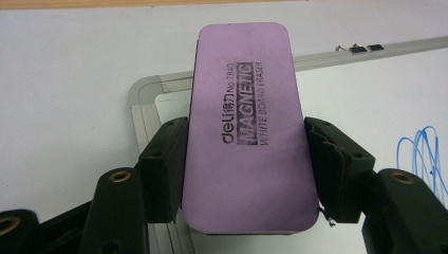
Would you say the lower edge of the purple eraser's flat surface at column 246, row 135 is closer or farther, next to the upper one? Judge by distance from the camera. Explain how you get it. Normal (right, down, forward): x=0.00, y=-0.40, z=-0.92
Result: closer
